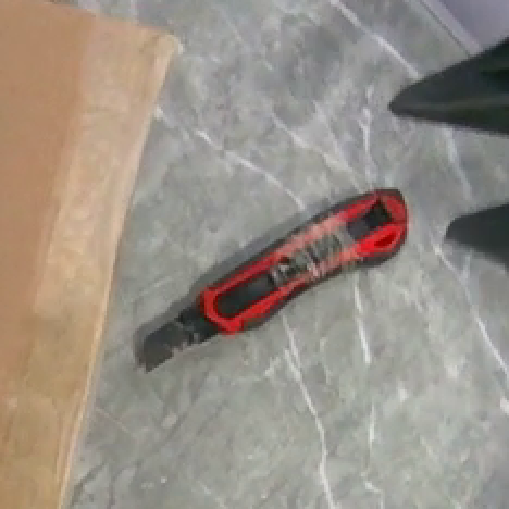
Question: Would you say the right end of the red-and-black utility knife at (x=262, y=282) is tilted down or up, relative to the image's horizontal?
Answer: up

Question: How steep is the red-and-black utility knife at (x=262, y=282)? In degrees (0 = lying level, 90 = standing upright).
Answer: 3 degrees

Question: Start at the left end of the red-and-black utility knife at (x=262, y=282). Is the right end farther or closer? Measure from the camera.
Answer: farther

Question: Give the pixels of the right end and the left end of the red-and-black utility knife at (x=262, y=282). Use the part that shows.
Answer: (x=405, y=202) and (x=134, y=354)

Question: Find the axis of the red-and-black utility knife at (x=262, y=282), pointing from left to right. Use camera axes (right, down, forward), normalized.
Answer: x=0.73, y=-0.40, z=0.55

